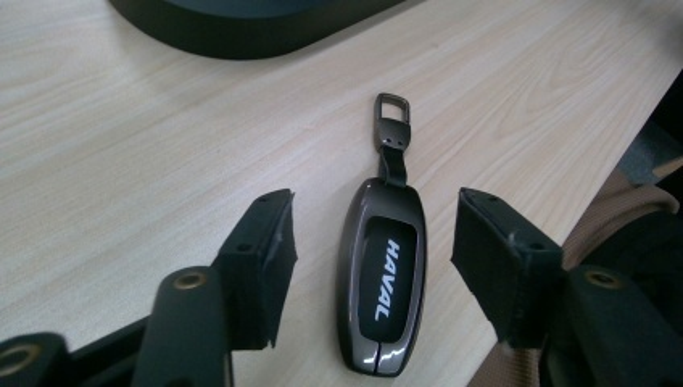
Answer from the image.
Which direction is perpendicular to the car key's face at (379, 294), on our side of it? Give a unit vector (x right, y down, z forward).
x=0.20, y=-0.37, z=-0.91

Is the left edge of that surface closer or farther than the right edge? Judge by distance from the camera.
closer

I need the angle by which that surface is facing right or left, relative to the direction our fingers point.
15° right

